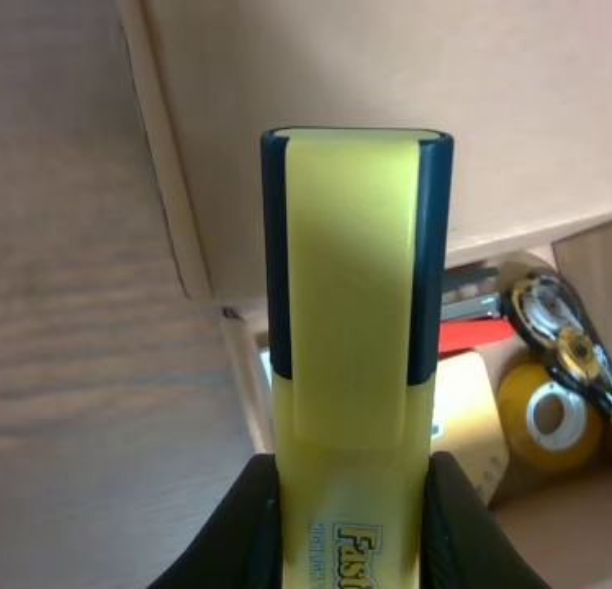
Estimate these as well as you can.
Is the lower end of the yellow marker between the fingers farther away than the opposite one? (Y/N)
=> Y
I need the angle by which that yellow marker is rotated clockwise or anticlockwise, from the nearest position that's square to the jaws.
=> 2° anticlockwise
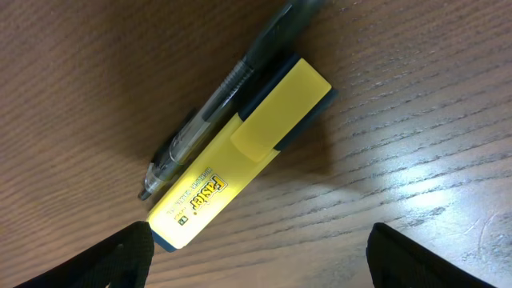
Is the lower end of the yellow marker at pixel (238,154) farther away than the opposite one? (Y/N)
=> Y
